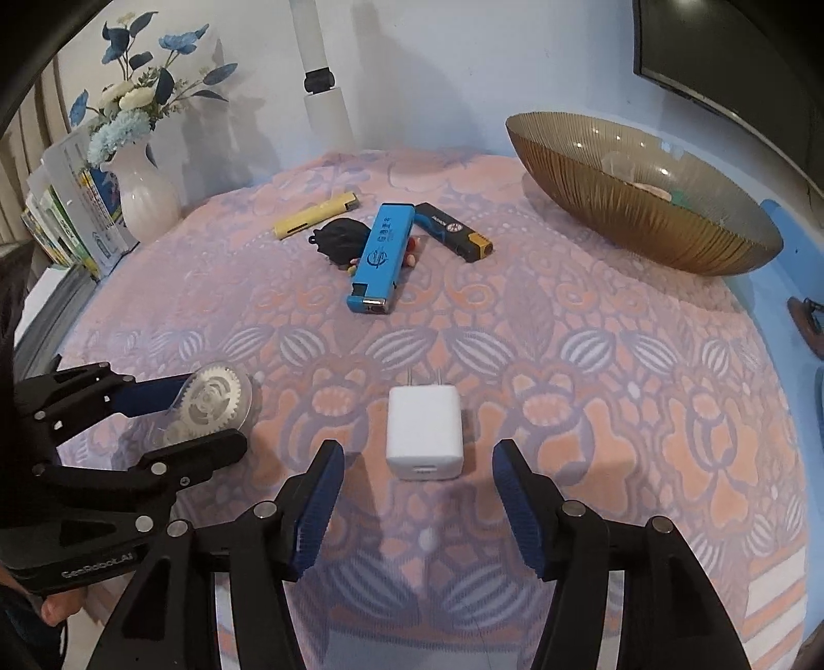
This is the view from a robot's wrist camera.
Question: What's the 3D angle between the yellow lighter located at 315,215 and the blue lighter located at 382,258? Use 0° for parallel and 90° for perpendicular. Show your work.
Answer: Ends: right 356,198; left 274,233
Axis, left to right (right, down, forward): (0.91, -0.40, 0.13)
Other ends: upper 400,201; lower 366,315
Other axis, lower to upper: (0.19, -0.91, 0.38)
Result: 54°

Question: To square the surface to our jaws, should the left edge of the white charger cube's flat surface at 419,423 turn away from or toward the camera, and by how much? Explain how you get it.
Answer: Normal (right, down, forward): (-0.13, -0.62, -0.77)
Line between the fingertips: (1.00, 0.00, -0.01)
Result: turn it toward the camera by 7°

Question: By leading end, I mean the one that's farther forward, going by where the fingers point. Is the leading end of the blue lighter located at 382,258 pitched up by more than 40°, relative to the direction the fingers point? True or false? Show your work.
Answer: Ends: upper 400,201; lower 366,315
Axis, lower to upper (right, down, forward): (0.19, -0.91, 0.38)
Fingers: (0.01, -0.17, 0.99)
Result: true

